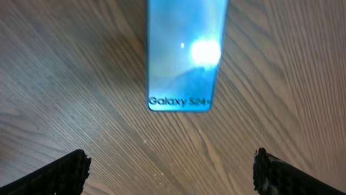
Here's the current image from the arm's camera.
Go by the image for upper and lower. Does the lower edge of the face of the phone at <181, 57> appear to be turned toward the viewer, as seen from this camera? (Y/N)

N

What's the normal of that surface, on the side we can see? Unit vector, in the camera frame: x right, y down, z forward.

[0.08, 0.41, -0.91]

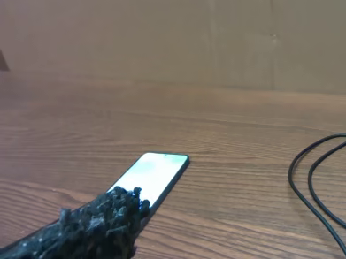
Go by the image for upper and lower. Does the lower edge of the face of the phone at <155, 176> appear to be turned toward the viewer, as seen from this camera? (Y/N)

Y

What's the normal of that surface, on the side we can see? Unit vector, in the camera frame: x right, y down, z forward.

[-0.21, -0.86, -0.47]

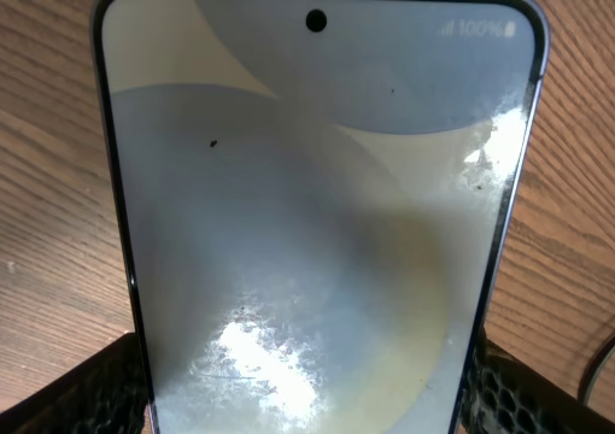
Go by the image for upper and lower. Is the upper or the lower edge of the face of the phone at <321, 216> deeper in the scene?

the lower edge

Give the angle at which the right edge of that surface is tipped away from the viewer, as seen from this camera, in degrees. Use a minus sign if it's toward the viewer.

-1

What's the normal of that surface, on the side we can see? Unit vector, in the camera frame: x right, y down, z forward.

[-0.05, 0.33, -0.94]

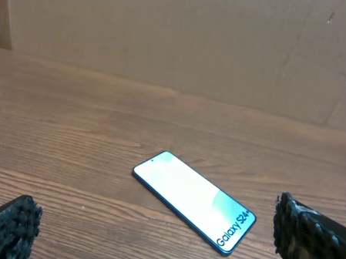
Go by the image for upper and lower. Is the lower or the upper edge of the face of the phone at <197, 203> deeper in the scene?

the upper edge

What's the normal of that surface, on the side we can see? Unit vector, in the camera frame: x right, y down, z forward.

[0.19, -0.82, -0.54]

